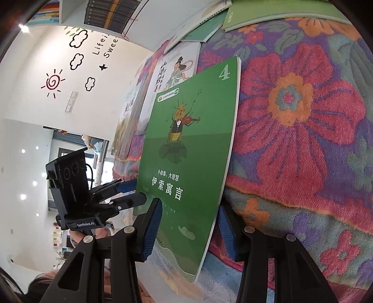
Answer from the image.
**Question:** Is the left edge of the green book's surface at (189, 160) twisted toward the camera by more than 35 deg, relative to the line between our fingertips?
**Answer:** nope

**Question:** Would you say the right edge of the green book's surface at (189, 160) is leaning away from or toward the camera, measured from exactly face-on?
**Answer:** toward

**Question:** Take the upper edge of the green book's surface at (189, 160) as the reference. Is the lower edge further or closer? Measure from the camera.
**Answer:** closer

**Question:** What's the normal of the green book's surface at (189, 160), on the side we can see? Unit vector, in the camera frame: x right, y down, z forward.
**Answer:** (-0.74, -0.21, -0.64)

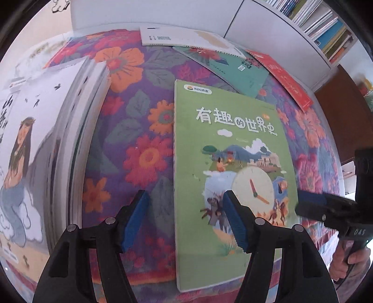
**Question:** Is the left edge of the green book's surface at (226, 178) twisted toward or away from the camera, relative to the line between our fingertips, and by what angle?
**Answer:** toward by 12 deg

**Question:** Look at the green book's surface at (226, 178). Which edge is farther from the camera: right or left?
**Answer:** right

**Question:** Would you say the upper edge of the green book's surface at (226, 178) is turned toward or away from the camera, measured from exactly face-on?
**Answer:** away

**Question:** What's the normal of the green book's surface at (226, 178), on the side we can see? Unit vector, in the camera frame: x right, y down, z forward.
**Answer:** (0.23, -0.37, -0.90)

